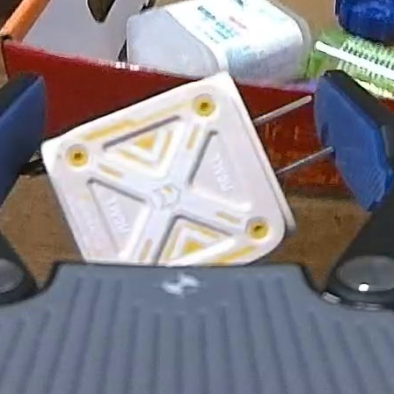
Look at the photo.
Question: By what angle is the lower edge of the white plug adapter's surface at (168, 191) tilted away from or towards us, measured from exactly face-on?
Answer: 19° towards us

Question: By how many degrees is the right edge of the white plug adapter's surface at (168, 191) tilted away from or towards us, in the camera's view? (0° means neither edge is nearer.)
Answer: 4° towards us

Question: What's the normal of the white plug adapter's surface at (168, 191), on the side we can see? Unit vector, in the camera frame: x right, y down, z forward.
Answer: [-0.03, -0.32, -0.95]

